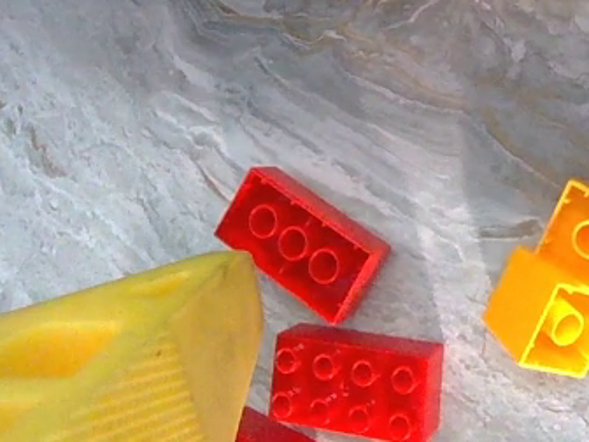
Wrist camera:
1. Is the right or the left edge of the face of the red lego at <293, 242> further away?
Left.
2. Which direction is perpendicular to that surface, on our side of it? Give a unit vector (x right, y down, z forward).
(-0.46, 0.06, -0.88)
